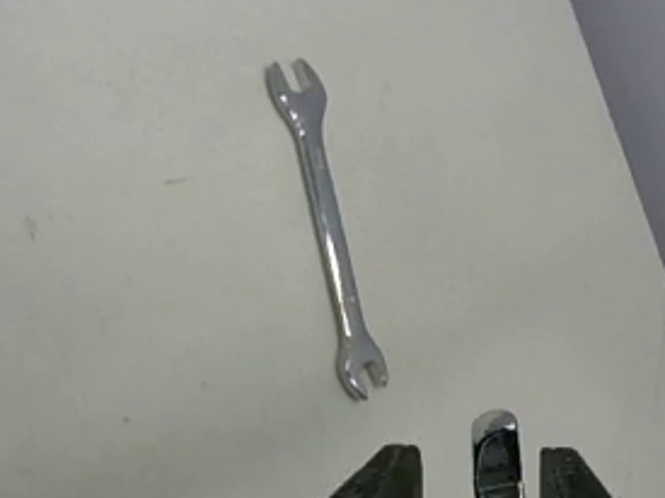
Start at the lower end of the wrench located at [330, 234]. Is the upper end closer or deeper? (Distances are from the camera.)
Deeper
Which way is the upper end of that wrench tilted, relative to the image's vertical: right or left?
Left
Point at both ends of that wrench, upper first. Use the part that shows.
[291, 60] and [368, 398]
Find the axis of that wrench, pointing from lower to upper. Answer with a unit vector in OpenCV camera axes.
(-0.21, -0.96, 0.21)
